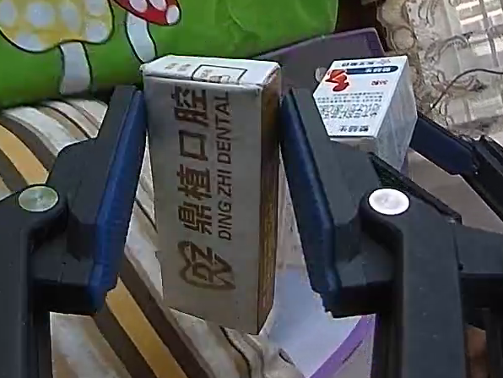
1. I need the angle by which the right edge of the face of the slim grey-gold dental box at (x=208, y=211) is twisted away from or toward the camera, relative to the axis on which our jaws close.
toward the camera by 19°
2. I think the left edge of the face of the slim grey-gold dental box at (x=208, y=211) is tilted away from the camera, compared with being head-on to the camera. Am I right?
yep
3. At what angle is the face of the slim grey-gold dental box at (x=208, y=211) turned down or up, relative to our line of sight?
down by 34°
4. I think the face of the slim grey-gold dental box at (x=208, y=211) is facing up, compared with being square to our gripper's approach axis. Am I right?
yep
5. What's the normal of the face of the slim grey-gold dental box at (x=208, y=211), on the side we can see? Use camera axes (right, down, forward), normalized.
[-0.24, 0.49, -0.83]
